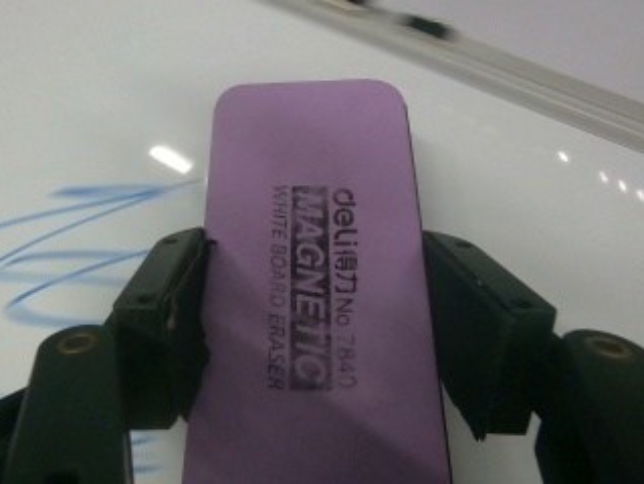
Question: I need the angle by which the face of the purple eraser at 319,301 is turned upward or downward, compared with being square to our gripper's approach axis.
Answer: 38° up

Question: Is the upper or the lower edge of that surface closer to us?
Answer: Lower

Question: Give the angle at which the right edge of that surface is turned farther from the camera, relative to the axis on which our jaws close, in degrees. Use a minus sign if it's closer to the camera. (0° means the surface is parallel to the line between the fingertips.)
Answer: -5

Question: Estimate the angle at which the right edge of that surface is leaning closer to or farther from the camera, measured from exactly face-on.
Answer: 2° farther

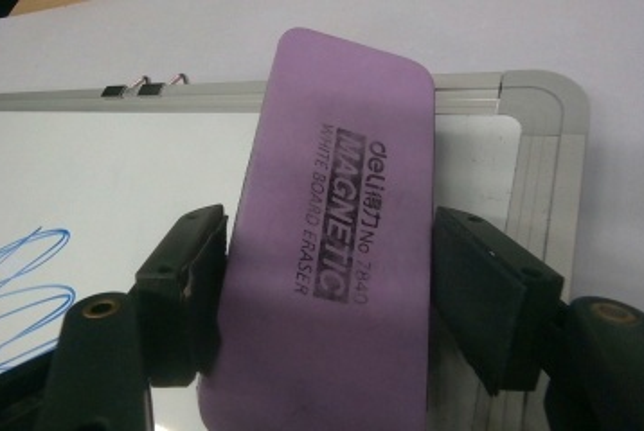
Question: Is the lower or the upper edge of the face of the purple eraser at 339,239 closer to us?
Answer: Lower

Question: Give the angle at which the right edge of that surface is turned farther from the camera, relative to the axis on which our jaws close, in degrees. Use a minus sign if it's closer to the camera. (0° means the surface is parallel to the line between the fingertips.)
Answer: 6

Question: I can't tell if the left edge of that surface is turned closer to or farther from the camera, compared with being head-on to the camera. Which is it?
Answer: Closer

